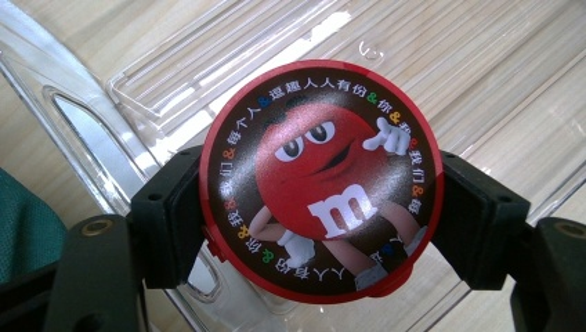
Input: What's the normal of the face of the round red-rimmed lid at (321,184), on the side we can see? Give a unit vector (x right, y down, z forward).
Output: (0.01, -0.13, -0.99)
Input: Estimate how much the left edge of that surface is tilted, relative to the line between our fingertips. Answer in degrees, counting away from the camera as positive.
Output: 0
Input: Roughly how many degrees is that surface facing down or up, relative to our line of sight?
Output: up by 4 deg
